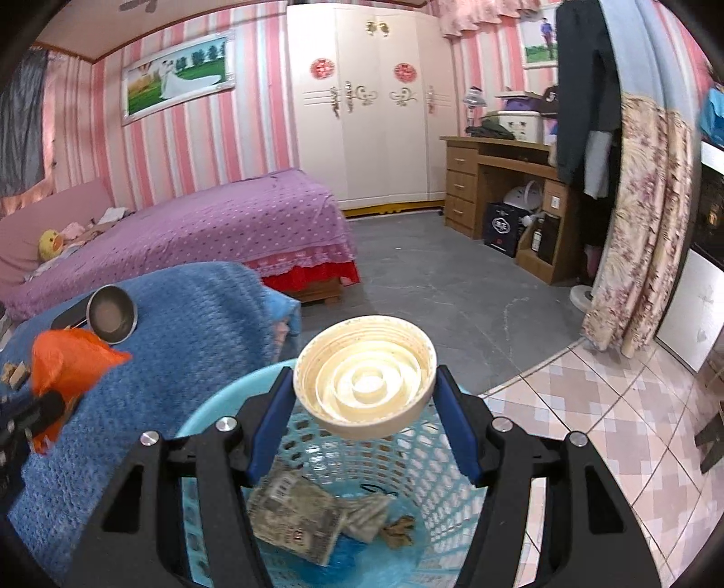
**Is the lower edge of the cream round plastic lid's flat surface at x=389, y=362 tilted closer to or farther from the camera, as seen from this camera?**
Closer to the camera.

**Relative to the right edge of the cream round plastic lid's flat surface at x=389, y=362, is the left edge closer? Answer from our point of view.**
No.

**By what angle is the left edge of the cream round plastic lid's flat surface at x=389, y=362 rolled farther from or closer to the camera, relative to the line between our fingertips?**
12 deg farther from the camera.

